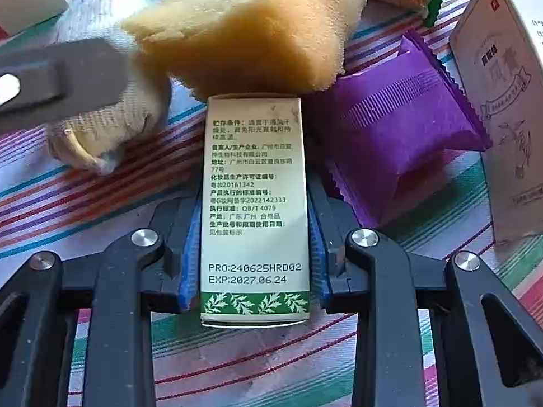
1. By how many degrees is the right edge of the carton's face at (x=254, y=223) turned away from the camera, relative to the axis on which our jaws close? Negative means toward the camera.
-3
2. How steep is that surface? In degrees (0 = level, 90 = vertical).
5°
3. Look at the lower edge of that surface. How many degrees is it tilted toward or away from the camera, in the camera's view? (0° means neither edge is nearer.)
toward by 6°
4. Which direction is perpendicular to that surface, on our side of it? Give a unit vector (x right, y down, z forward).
[0.01, -0.17, -0.99]
